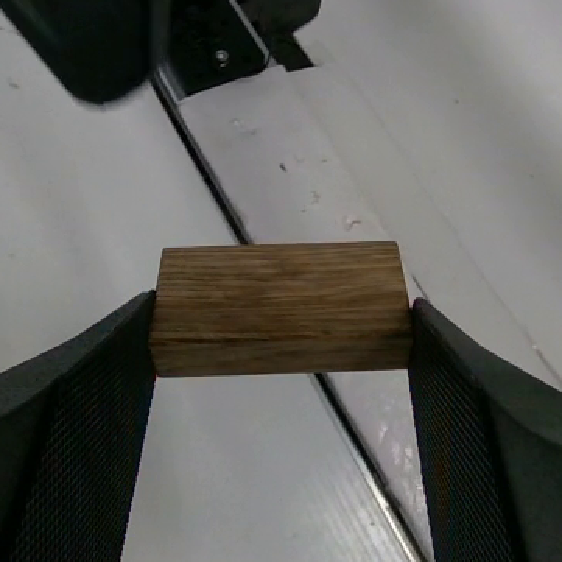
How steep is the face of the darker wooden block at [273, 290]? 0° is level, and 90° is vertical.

22°.

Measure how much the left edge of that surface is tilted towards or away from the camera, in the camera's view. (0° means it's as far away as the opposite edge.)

3° away.

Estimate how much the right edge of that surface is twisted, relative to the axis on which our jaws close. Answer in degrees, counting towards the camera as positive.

0

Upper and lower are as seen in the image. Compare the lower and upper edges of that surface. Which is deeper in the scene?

Upper.

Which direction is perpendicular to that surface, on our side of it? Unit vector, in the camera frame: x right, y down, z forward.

x=-0.03, y=-0.64, z=-0.77

